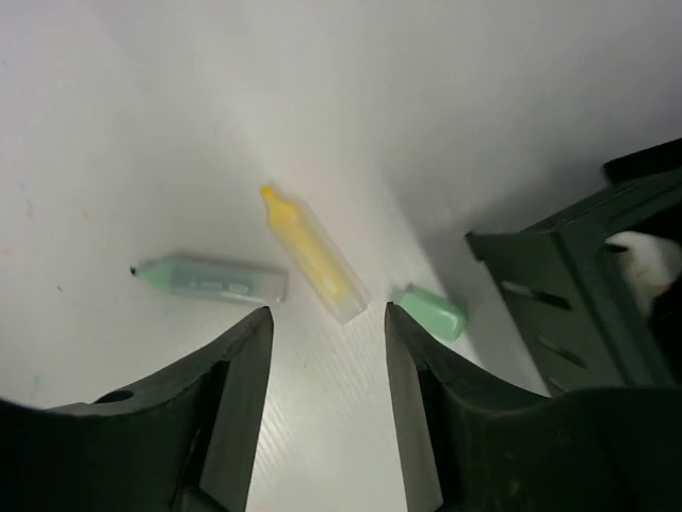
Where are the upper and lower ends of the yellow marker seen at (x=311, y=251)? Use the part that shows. (x=264, y=186) and (x=357, y=314)
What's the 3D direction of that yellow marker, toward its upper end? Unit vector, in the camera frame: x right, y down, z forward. (-0.58, -0.81, -0.05)
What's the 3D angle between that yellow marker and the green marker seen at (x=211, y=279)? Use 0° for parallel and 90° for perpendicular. 48°.
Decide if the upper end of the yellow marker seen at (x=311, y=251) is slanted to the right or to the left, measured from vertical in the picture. Left.
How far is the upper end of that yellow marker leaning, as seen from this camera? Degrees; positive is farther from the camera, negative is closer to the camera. 0
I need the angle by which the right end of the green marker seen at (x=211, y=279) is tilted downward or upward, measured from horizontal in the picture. Down by 7°.
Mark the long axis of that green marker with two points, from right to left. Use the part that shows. (x=285, y=288) and (x=130, y=270)
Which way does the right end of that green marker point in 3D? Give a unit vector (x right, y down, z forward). (0.99, 0.11, -0.03)
